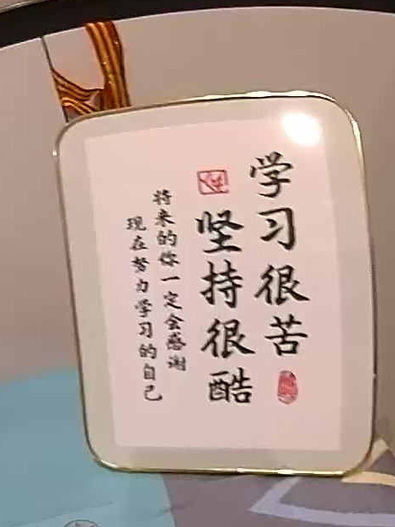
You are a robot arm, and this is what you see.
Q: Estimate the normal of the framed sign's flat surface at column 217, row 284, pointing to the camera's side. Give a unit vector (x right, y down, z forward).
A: x=-0.13, y=-0.03, z=-0.99
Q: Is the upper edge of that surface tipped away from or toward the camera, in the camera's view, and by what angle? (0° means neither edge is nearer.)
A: 0°
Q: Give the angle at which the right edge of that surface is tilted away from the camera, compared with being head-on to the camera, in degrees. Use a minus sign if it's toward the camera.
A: -5
